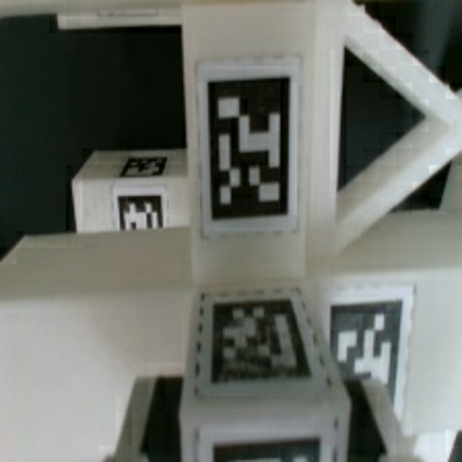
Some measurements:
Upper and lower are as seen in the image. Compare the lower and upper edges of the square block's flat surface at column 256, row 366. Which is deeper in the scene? upper
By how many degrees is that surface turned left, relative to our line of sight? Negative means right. 1
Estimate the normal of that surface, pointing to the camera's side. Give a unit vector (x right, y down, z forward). (-0.03, -0.96, -0.29)
